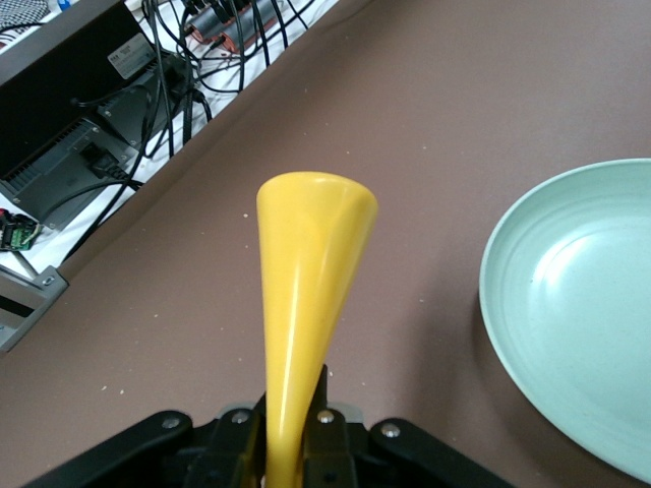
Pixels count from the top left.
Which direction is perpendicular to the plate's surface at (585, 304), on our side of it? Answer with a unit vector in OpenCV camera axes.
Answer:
[-0.26, -0.52, -0.82]
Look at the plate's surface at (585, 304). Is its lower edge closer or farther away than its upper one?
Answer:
Closer.
